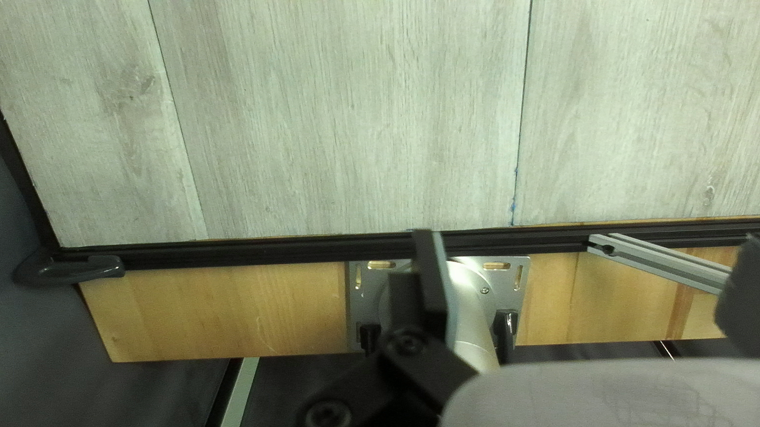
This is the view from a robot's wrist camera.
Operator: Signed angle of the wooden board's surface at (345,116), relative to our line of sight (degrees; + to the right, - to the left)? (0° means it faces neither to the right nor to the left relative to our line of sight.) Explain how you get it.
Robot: Normal (right, down, forward): [-0.01, 0.43, -0.90]
Result: -4
